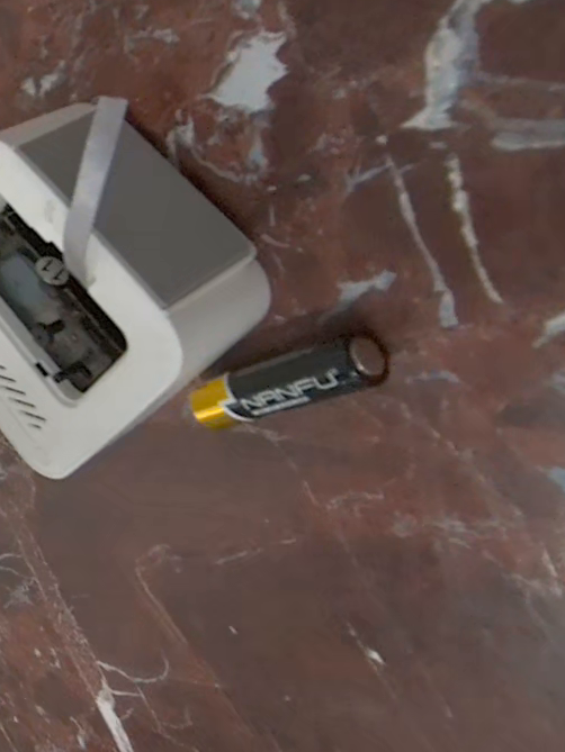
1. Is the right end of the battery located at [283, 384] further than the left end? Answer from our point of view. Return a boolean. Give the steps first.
Ends: right [386, 354]; left [191, 410]
Axis, left to right (right, down, forward): (0.75, -0.28, -0.60)
Result: False
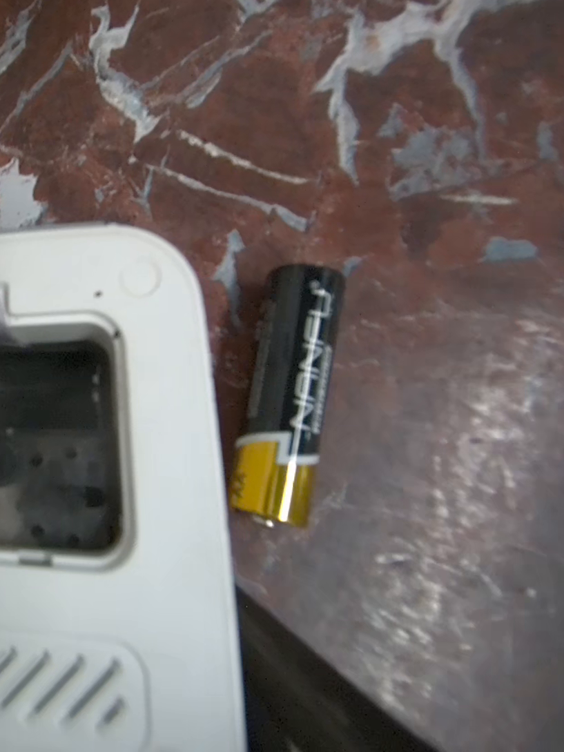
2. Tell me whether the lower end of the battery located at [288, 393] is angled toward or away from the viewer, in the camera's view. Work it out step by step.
Ends: lower [267, 521]; upper [309, 264]
Axis, upper to lower (right, down, forward): (-0.16, 0.97, -0.19)
Result: Toward the viewer.
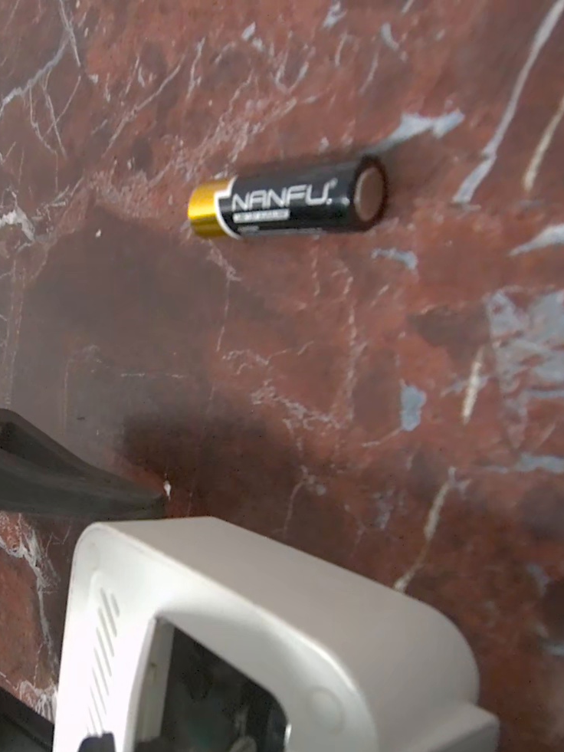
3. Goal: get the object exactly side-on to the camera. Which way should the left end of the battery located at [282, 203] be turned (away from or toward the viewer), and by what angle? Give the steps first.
Ends: left [188, 213]; right [387, 191]
Axis, right to left (right, down, forward): (-0.80, -0.17, 0.57)
Result: Turn it toward the viewer by 38 deg.
